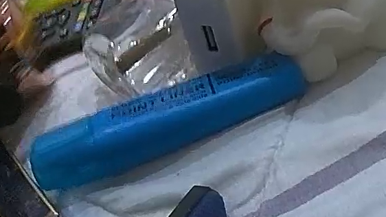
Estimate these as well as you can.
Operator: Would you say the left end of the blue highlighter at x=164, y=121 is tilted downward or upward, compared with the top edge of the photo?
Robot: Down
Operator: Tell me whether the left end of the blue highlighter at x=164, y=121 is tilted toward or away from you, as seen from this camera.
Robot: Away
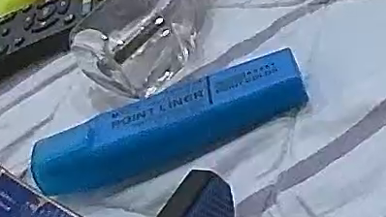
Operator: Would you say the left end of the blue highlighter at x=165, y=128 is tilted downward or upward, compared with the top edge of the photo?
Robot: Down
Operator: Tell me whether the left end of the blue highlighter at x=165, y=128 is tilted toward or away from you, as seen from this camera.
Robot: Away
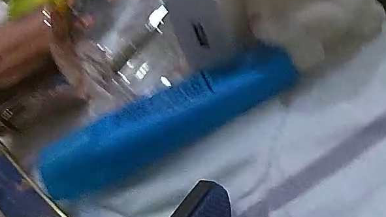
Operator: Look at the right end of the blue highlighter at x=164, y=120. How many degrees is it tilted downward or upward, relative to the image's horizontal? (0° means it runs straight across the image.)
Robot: 29° up
